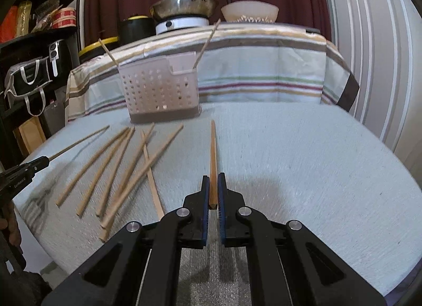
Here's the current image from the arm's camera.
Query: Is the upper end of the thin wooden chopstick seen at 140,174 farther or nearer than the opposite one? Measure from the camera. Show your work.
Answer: Ends: upper 183,124; lower 101,226
Axis, lower to upper (right, down, forward): (0.23, -0.56, 0.79)
Result: farther
